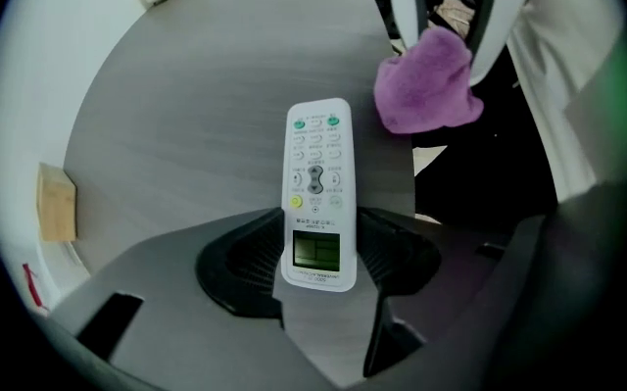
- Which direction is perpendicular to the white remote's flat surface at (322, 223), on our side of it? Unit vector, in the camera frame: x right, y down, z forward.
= x=-0.28, y=0.06, z=-0.96
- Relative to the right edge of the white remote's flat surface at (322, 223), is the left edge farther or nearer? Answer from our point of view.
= Farther.
